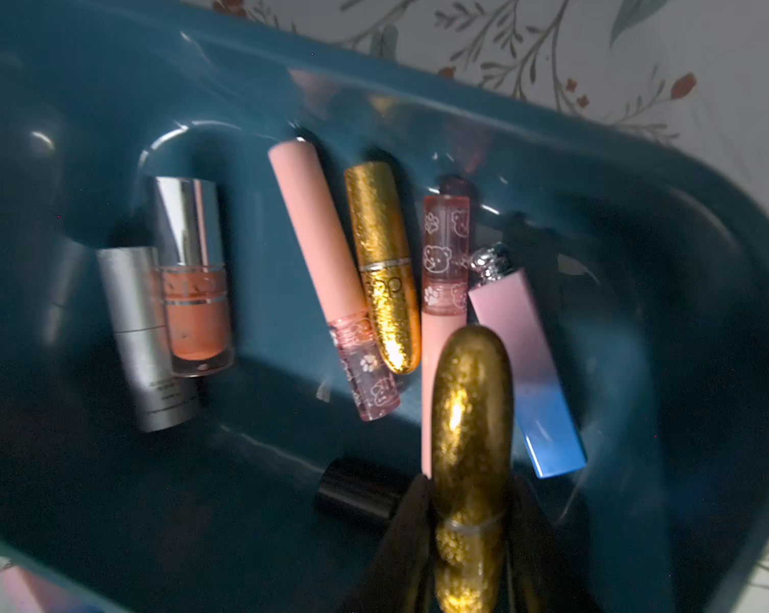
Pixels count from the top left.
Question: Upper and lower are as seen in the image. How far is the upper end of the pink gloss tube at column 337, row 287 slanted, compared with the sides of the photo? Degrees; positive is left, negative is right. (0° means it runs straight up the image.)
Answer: 18

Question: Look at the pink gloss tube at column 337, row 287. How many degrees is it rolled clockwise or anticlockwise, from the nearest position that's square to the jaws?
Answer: 18 degrees anticlockwise.

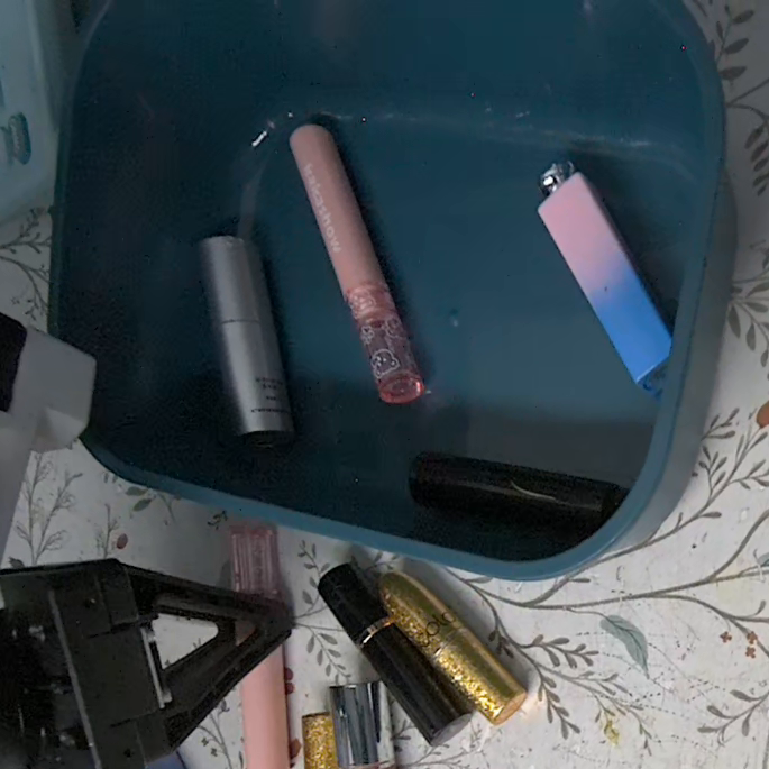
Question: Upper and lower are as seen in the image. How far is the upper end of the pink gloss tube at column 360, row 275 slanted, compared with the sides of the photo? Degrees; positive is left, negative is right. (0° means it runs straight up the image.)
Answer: 20

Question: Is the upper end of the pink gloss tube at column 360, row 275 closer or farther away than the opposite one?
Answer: Farther away.

